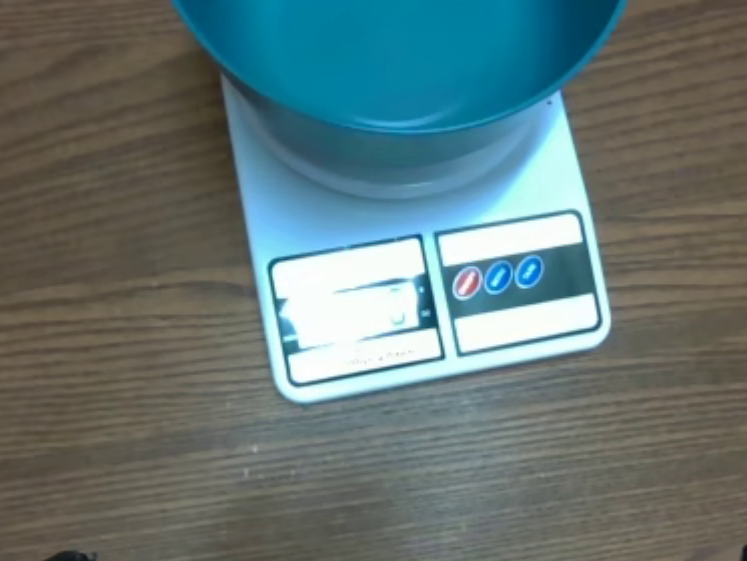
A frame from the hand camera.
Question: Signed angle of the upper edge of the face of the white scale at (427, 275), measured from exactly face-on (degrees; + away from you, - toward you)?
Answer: 11

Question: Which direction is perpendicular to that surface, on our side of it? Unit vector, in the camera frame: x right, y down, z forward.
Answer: [0.04, -0.18, -0.98]

